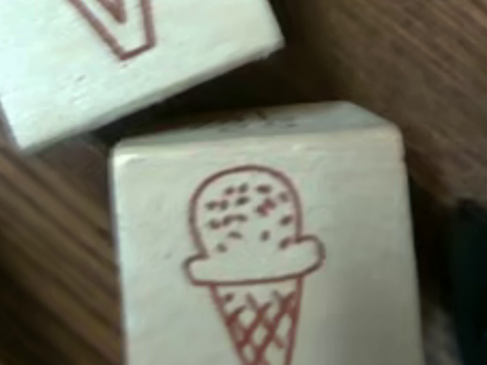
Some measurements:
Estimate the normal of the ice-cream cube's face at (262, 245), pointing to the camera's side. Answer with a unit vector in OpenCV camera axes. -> (0.06, 0.20, -0.98)
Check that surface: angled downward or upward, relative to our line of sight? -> Down
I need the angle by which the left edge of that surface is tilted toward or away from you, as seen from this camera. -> Toward by 5 degrees
